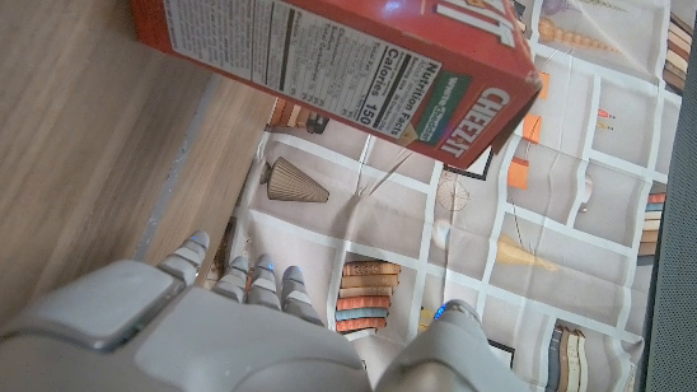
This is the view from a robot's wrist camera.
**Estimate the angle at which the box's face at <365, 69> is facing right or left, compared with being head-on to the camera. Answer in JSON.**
{"direction": "left", "degrees": 7}

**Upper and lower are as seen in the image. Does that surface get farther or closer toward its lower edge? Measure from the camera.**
Farther.

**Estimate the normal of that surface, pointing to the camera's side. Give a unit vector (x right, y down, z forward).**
(-0.16, 0.70, -0.70)

